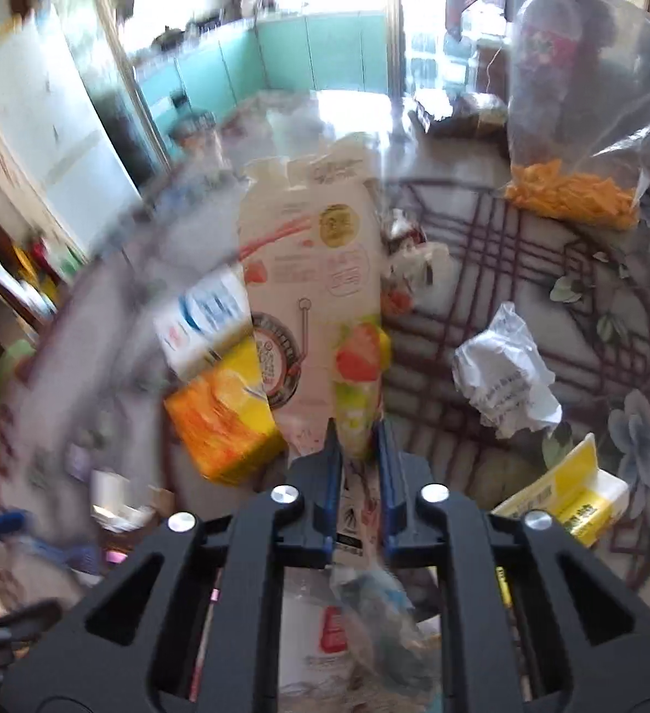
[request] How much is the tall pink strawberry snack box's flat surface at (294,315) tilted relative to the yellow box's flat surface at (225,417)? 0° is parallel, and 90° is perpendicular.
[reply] 52 degrees
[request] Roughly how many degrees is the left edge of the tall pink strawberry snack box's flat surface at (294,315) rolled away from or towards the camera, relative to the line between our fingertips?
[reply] away by 32 degrees
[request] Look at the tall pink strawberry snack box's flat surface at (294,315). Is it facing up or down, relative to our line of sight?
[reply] down
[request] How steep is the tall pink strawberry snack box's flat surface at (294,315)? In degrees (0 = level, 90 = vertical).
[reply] 51 degrees
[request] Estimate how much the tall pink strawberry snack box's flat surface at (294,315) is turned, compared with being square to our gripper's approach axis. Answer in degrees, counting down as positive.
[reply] 4
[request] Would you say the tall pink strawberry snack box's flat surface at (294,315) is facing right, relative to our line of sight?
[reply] no
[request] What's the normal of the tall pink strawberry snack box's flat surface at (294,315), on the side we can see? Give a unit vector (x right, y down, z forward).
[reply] (-0.60, 0.30, -0.74)
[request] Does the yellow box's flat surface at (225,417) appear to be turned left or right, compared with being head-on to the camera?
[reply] left
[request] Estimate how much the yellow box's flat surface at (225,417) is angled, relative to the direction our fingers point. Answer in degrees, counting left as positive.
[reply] 4
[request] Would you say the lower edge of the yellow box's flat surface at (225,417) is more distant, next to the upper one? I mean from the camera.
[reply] no
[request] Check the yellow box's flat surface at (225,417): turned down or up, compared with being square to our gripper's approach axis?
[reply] up
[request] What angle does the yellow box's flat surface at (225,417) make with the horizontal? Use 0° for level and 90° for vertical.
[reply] 1 degree
